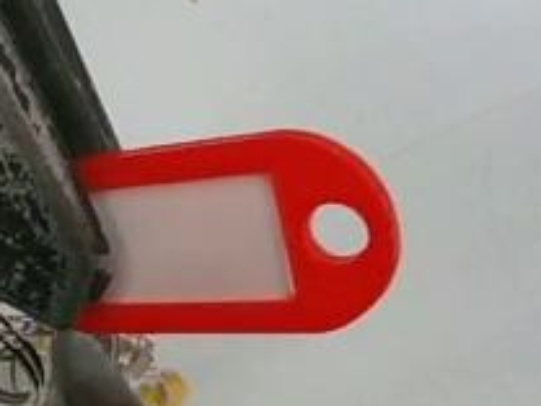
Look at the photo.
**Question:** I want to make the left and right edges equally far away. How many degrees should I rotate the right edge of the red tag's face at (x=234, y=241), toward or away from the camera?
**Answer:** turn it away from the camera by 25 degrees

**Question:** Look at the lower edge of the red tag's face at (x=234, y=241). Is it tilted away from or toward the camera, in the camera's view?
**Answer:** away from the camera

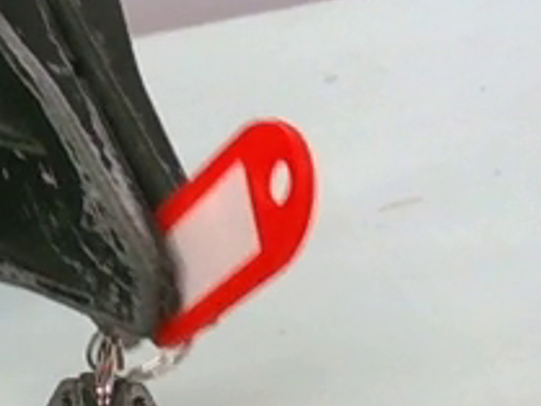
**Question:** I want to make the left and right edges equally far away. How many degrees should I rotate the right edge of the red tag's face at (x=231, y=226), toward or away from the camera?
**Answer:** turn it away from the camera by 52 degrees

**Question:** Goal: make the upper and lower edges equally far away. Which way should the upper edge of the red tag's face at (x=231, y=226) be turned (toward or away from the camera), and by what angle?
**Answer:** turn it away from the camera by 1 degree

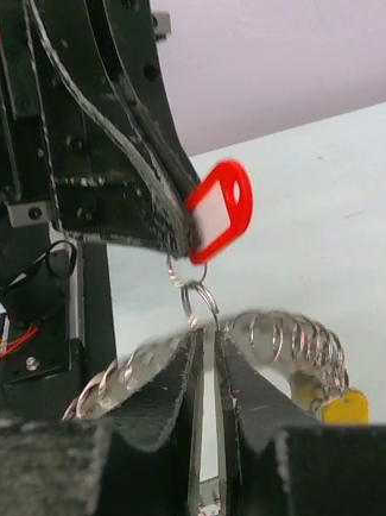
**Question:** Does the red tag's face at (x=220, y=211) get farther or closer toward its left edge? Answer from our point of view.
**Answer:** farther

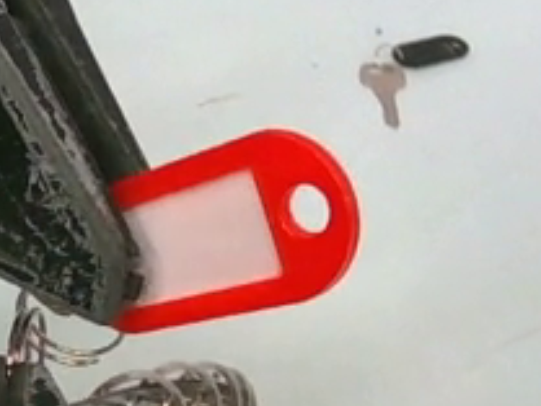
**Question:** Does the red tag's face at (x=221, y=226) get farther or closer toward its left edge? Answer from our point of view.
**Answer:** farther

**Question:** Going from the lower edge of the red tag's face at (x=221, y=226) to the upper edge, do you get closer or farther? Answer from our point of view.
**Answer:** closer

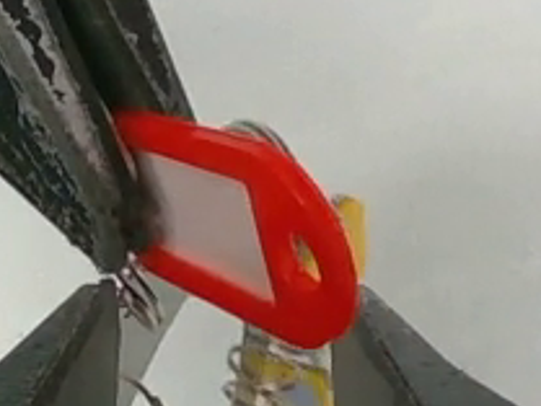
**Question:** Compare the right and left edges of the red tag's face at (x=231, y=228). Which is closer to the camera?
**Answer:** the right edge

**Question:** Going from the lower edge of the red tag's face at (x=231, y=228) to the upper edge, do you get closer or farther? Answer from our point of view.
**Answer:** closer

